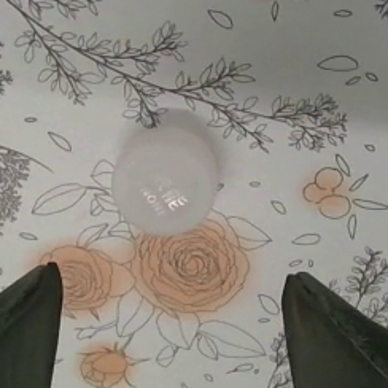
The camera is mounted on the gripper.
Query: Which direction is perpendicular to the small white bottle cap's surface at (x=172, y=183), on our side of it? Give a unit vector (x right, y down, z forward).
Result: [-0.02, 0.02, -1.00]
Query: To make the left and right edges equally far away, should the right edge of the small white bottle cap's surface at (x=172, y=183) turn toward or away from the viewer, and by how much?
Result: turn it away from the viewer by 3 deg
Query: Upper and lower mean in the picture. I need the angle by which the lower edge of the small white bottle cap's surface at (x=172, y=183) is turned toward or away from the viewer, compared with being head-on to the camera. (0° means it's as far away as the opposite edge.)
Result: 0 deg
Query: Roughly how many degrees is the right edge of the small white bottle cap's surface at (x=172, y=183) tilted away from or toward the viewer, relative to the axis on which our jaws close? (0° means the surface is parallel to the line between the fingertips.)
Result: toward the viewer by 2 deg
